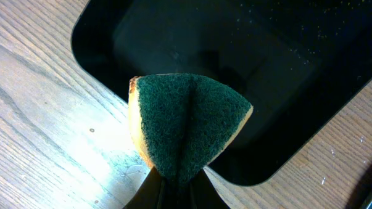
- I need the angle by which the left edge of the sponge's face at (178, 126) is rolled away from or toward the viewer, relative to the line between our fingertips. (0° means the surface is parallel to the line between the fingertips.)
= 2 deg toward the viewer
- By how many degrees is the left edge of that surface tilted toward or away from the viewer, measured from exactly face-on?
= 3 deg toward the viewer
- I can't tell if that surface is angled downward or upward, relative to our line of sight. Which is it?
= Upward
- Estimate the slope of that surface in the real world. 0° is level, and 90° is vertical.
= 39 deg
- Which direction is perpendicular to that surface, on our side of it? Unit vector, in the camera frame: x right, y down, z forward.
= x=0.09, y=-0.42, z=-0.90
